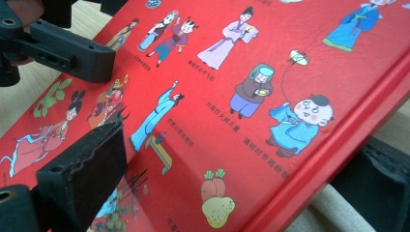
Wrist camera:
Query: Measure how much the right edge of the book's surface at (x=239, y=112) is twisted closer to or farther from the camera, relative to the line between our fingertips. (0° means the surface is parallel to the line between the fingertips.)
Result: Closer to the camera by 25°
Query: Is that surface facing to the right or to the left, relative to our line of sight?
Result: To the left
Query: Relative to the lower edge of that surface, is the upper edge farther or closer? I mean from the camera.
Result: Farther
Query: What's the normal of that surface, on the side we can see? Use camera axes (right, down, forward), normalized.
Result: x=-0.41, y=-0.35, z=-0.84
